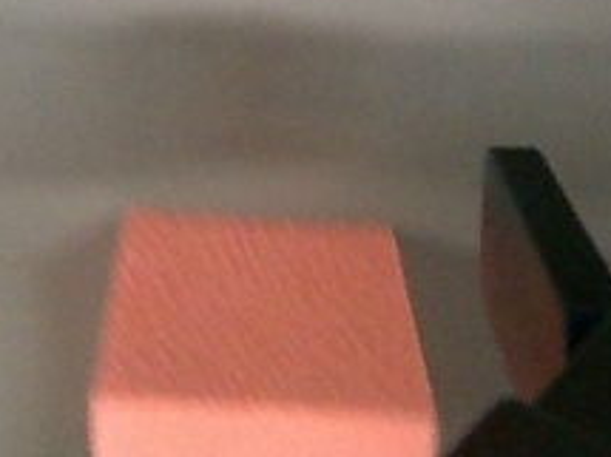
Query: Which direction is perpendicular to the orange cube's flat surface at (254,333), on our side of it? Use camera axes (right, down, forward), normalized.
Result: [0.08, -0.83, -0.55]
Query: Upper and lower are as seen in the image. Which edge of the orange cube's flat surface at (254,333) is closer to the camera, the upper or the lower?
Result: the lower edge
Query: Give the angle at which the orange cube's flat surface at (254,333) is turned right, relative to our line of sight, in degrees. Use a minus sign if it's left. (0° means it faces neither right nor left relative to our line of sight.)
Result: 6
